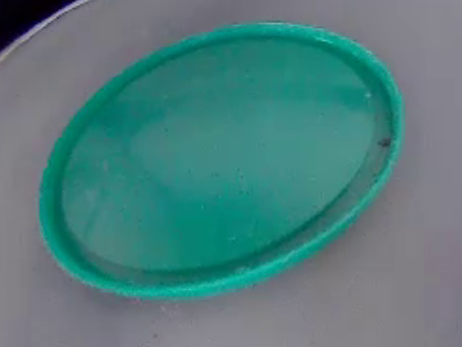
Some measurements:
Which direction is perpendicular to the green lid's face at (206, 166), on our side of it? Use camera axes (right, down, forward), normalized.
[-0.21, -0.47, -0.86]
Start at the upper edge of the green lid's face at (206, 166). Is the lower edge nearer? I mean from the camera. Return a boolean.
true
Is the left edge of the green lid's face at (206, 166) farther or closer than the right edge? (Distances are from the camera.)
farther
